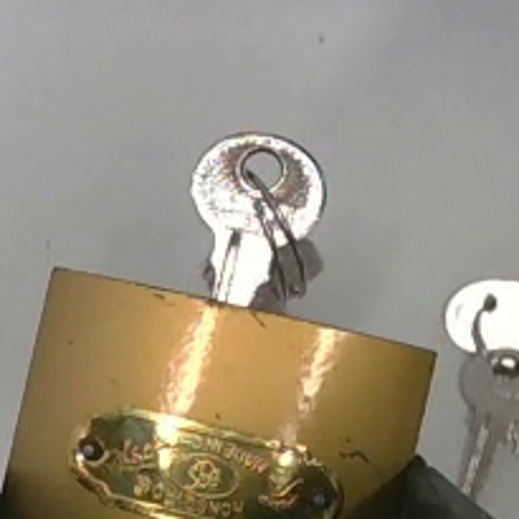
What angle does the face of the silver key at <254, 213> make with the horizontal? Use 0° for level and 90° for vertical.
19°

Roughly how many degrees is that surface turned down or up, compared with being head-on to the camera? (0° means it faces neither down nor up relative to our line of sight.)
up by 5°

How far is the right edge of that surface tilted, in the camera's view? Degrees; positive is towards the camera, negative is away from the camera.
-1

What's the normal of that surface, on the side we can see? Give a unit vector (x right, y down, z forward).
x=0.03, y=-0.04, z=-1.00

